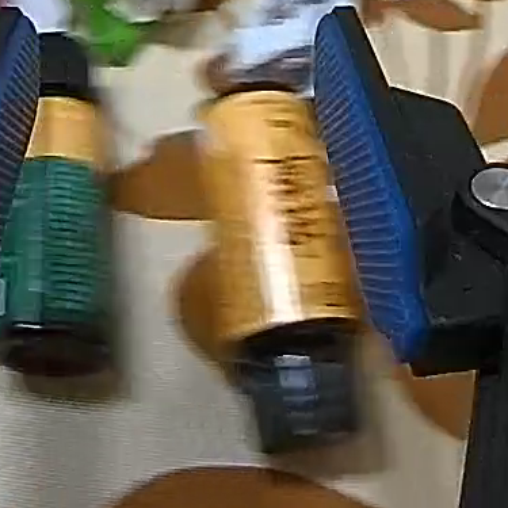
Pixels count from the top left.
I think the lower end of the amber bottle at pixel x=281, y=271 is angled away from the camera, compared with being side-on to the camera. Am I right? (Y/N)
N
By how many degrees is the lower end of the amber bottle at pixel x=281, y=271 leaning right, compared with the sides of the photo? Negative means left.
10
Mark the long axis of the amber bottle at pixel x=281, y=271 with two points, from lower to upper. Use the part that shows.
x=311, y=452 and x=249, y=88
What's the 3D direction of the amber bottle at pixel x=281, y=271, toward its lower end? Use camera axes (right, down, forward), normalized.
x=0.15, y=0.95, z=-0.29
